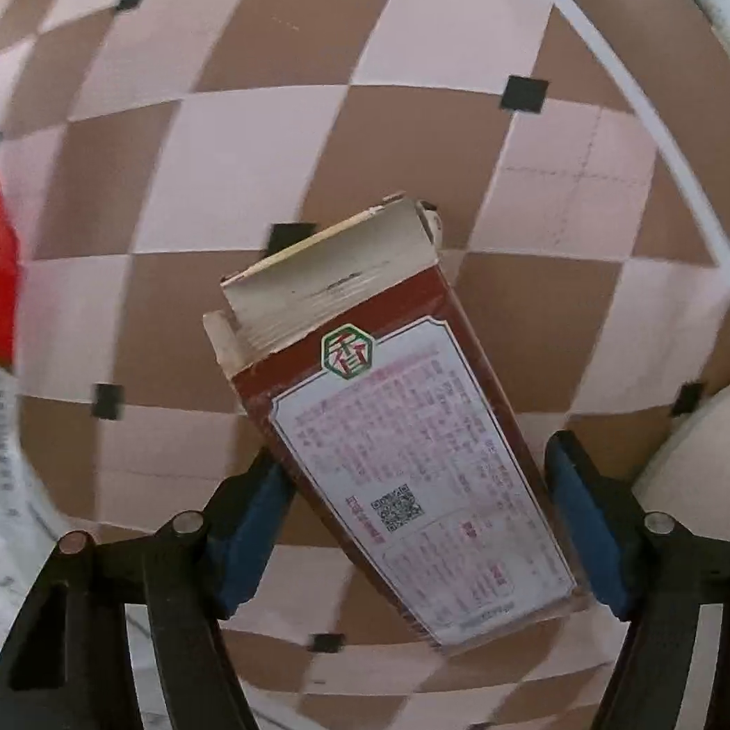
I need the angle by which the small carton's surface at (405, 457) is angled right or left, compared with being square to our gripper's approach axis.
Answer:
7 degrees right
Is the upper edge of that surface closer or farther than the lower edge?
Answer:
Closer
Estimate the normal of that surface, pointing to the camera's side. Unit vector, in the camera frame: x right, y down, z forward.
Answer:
(-0.01, 0.23, -0.97)
